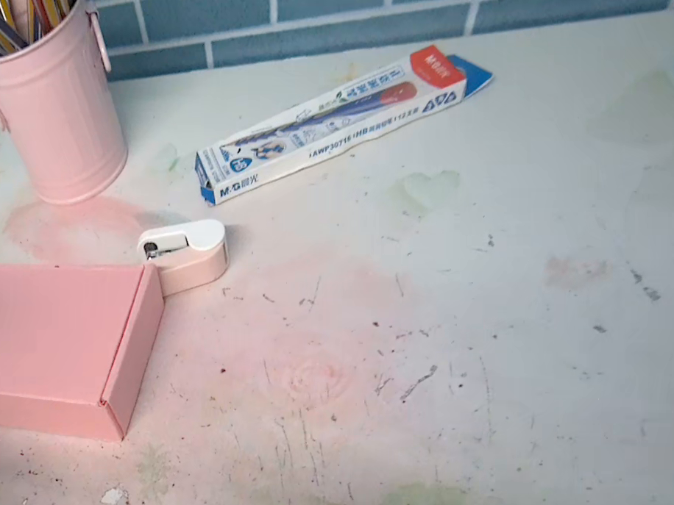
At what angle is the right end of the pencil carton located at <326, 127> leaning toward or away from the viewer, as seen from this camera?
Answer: Away by 21 degrees
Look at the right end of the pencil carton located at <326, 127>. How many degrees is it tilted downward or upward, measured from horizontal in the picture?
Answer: Up by 25 degrees
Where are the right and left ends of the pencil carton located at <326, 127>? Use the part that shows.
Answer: <490, 52> and <199, 185>
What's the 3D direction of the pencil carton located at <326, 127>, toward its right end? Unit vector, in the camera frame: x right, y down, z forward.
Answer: (0.90, -0.30, 0.32)
